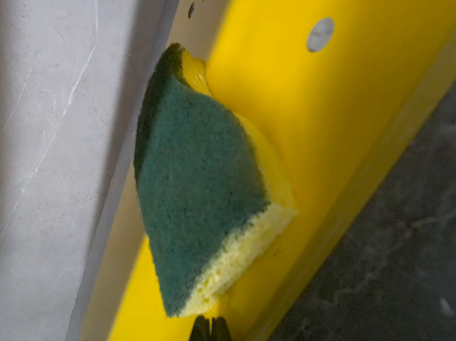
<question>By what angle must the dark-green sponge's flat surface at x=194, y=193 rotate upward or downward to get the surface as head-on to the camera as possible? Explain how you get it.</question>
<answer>Normal (right, down, forward): [-0.70, -0.17, -0.70]
Result: turn it down by 10 degrees</answer>
